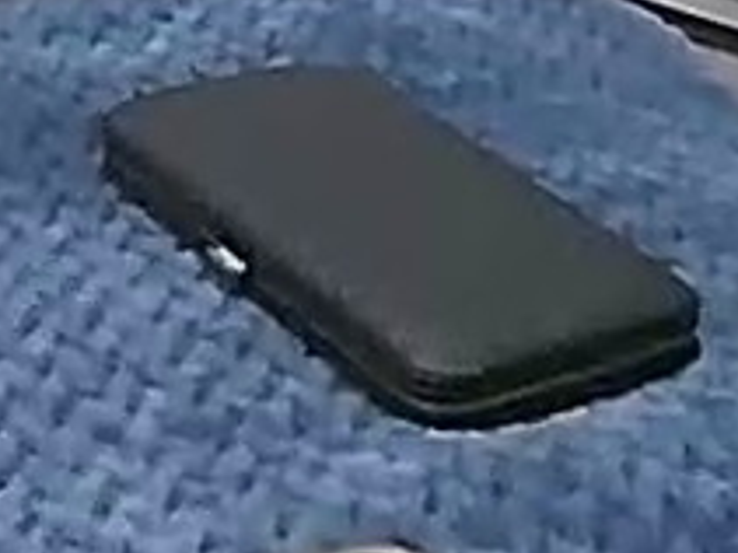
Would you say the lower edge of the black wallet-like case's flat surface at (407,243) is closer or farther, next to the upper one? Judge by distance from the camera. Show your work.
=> Normal (right, down, forward): (0.08, -0.87, -0.48)
Result: Closer
